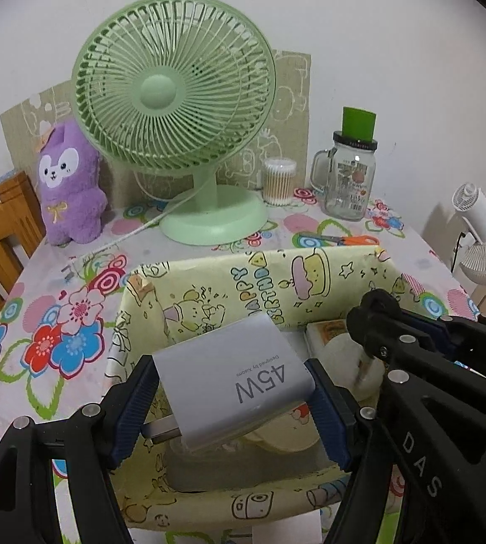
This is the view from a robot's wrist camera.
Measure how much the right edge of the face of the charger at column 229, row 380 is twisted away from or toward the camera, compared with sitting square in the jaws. 0 degrees
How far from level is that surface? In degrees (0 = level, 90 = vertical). 5 degrees
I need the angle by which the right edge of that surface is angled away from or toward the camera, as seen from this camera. 1 degree away from the camera
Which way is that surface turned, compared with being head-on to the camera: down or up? up
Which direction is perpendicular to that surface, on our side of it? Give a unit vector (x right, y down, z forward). [0.06, -0.70, -0.71]
